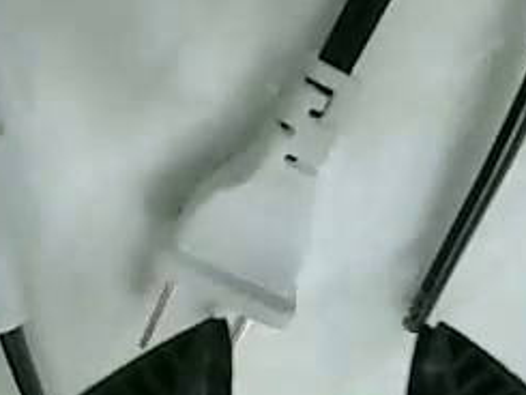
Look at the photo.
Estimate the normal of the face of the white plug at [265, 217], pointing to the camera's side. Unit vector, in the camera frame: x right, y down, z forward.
x=0.14, y=0.27, z=-0.95
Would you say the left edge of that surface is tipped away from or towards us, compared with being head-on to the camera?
towards
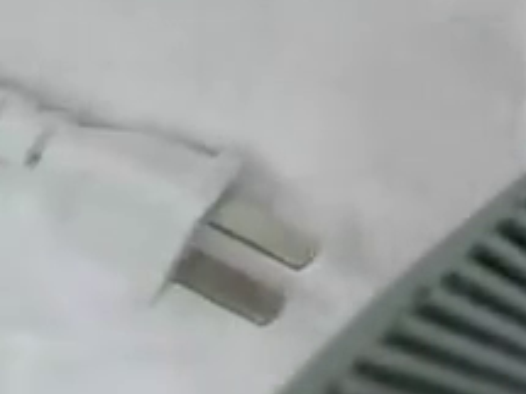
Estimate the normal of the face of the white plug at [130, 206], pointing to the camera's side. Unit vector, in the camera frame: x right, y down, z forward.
x=-0.40, y=0.60, z=-0.69
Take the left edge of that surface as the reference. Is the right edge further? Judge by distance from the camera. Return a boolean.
false
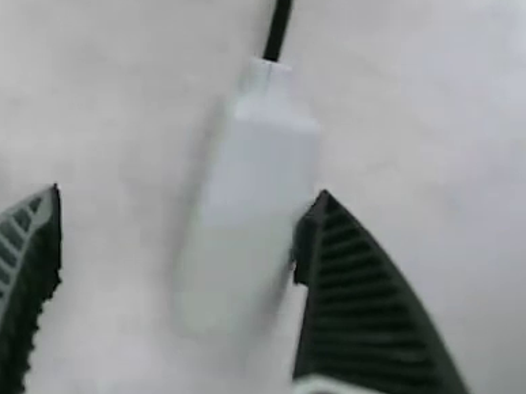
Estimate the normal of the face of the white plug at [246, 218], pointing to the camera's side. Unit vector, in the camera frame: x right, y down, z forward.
x=0.18, y=0.38, z=-0.91
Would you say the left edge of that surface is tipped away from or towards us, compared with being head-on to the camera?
towards
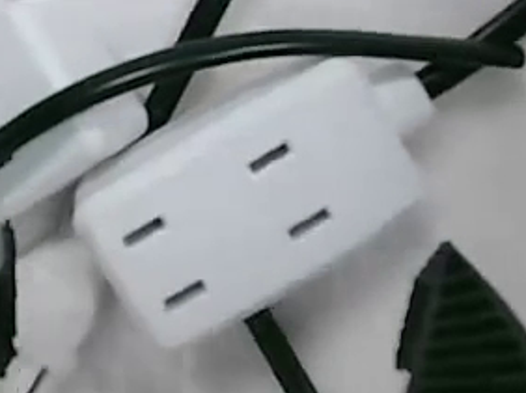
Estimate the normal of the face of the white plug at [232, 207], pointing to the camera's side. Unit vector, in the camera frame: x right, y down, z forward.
x=0.05, y=0.20, z=-0.98
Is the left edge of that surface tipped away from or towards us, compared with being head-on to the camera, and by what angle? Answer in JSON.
{"direction": "towards", "degrees": 1}
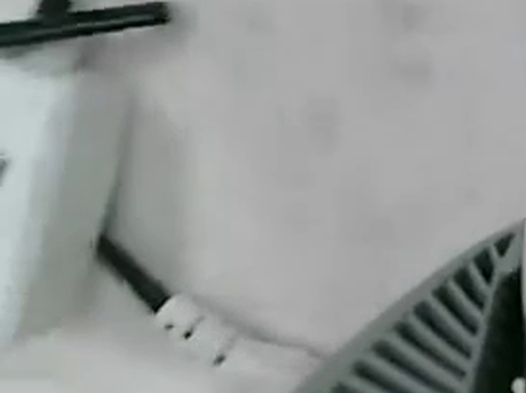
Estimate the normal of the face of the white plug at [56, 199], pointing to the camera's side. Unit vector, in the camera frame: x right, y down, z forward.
x=0.82, y=0.36, z=-0.45
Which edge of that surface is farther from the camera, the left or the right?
the right edge
